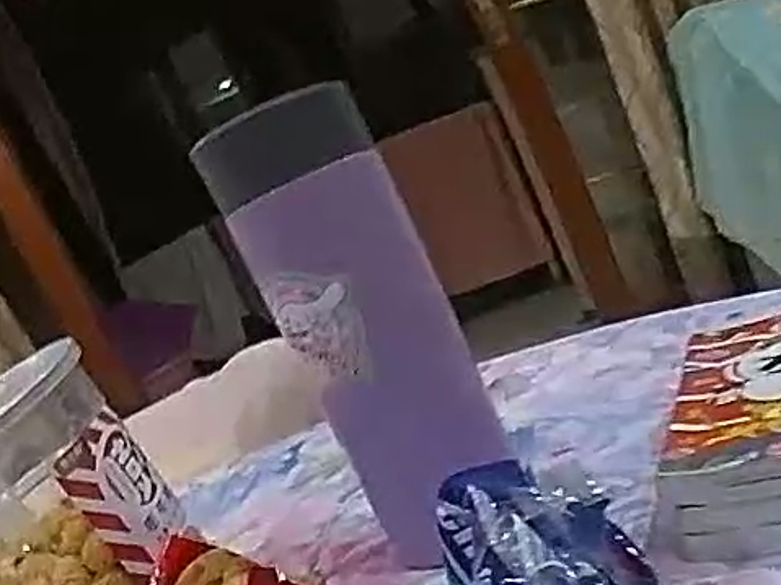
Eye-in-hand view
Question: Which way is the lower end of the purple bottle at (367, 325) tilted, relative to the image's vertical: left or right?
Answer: Right

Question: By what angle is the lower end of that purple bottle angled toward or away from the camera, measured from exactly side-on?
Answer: 7° away

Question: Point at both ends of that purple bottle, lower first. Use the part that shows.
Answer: (471, 549) and (261, 106)

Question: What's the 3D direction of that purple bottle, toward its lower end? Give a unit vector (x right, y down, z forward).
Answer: [0.40, 0.91, 0.09]

